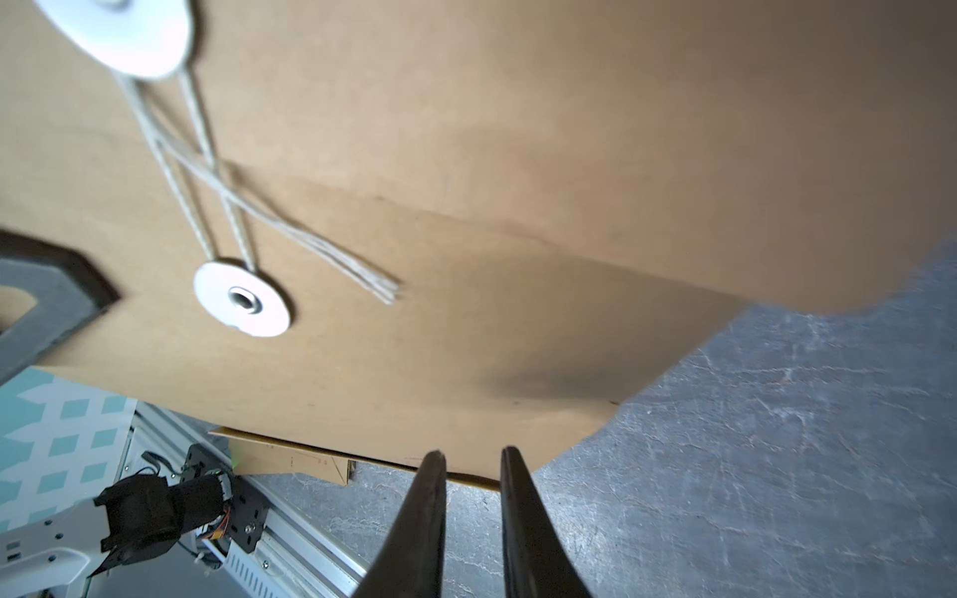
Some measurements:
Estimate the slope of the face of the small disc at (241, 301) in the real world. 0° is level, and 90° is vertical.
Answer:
56 deg
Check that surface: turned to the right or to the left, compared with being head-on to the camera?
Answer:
Left
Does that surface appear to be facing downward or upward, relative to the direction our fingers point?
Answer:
Down
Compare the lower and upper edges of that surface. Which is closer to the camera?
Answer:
Upper
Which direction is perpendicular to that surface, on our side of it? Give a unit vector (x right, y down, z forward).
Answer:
[-0.13, 0.75, -0.65]
